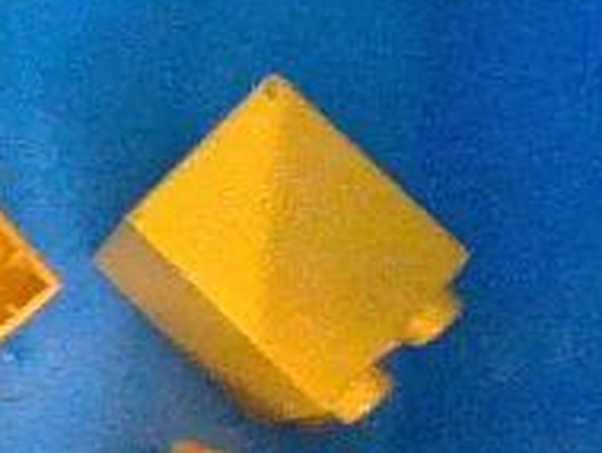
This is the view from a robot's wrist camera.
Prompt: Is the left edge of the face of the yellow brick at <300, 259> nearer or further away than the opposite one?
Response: Nearer.

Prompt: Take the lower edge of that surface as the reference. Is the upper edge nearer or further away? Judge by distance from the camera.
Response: Further away.

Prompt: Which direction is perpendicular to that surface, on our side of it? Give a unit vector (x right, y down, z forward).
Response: x=0.31, y=-0.21, z=-0.93

